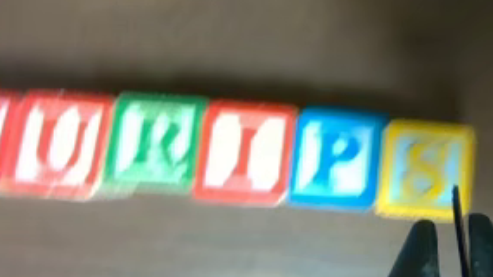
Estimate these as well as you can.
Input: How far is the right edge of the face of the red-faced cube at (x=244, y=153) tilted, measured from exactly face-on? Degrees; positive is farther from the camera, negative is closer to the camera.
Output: -15
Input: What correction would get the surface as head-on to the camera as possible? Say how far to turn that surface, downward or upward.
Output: Turn it down by 3 degrees.
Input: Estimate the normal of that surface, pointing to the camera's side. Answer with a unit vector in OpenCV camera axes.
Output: [-0.25, -0.08, -0.97]
